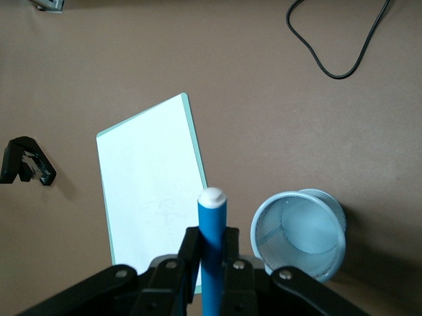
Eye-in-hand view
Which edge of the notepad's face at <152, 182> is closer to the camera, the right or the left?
right
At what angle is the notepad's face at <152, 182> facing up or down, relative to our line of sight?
1° up
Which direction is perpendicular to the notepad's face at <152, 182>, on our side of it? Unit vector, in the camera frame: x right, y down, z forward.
(-0.51, -0.07, -0.86)
